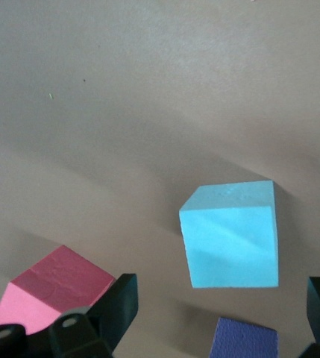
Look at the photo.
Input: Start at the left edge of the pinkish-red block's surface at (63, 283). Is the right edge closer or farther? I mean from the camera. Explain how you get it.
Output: Normal (right, down, forward): [0.46, -0.77, -0.43]
Result: Farther.
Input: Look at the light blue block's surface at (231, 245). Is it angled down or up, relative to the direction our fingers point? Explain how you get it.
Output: Normal (right, down, forward): [-0.36, 0.24, -0.90]
Fingers: [0.27, -0.08, 0.96]
Result: Down.
